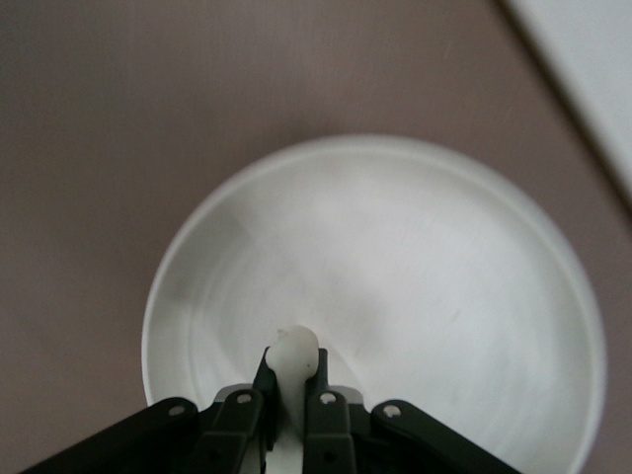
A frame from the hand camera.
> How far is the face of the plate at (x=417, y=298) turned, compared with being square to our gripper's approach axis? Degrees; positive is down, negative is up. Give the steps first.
Normal (right, down, forward): x=-0.14, y=0.10, z=-0.99
Fingers: x=0.01, y=-0.08, z=1.00
Result: 1
